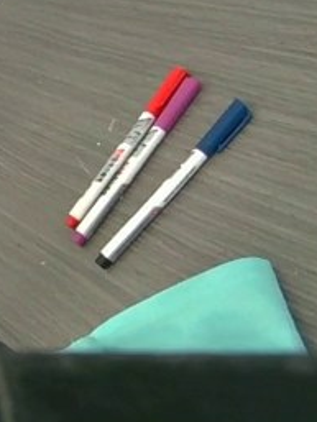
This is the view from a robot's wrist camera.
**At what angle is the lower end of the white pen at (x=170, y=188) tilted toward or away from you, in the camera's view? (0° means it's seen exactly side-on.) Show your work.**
Ends: lower (x=98, y=264); upper (x=247, y=106)
Axis, upper to lower (right, down, forward): [-0.66, 0.75, -0.06]
Result: Toward by 6°.

